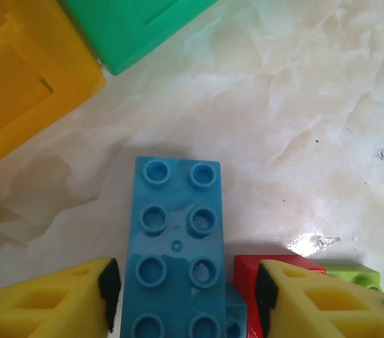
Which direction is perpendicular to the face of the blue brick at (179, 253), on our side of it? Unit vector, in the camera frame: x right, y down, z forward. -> (0.13, -0.41, -0.91)
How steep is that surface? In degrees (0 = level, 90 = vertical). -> 23°.
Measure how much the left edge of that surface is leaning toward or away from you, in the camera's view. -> Toward by 5°.
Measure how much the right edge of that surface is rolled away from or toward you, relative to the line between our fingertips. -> Away by 6°.
